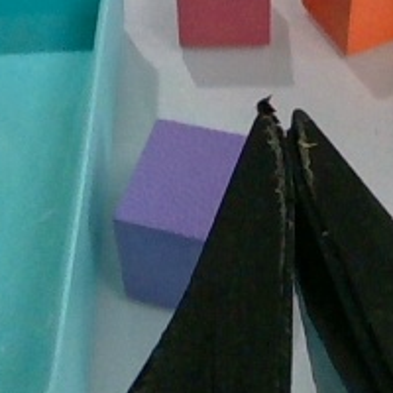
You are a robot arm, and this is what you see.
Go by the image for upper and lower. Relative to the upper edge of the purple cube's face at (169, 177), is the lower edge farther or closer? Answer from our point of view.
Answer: closer
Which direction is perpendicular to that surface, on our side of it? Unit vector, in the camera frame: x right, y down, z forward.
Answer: (-0.06, -0.64, -0.77)
